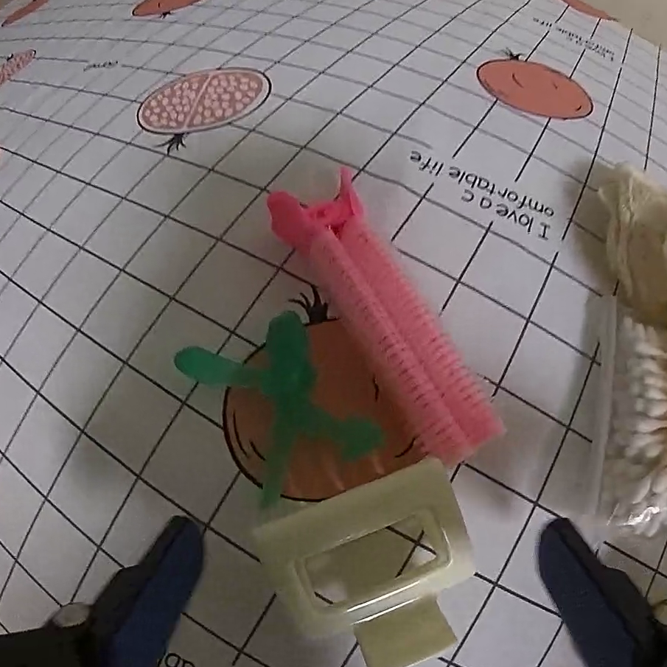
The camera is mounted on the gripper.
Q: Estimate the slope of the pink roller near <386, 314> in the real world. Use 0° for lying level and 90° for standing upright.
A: 0 degrees.
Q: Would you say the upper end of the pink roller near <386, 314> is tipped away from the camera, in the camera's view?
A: Yes.
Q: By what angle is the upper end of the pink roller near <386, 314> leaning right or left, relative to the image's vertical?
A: Left by 33 degrees.
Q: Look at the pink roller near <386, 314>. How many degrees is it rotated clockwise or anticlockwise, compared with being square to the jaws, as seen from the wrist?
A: Anticlockwise by 33 degrees.
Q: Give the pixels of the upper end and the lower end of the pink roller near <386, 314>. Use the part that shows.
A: <295, 177> and <472, 454>
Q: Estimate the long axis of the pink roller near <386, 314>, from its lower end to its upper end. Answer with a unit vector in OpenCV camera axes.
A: x=-0.47, y=-0.80, z=0.38
